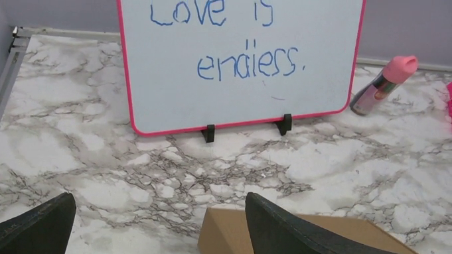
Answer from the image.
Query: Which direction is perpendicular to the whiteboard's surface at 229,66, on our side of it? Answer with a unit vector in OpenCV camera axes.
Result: (0.38, 0.24, -0.90)
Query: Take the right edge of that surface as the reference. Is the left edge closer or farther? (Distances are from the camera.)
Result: closer
